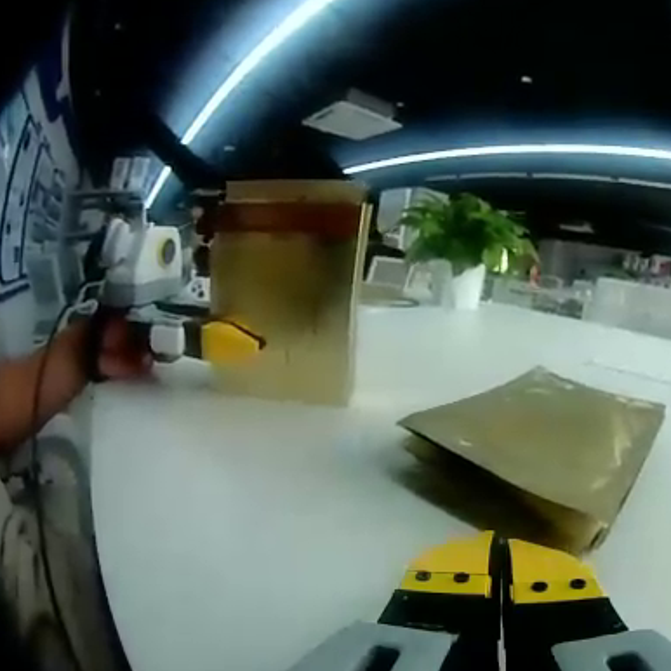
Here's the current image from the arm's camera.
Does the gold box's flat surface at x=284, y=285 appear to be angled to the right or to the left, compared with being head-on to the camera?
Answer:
Left.
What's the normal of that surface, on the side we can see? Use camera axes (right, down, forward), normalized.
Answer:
[-0.23, 0.22, -0.95]
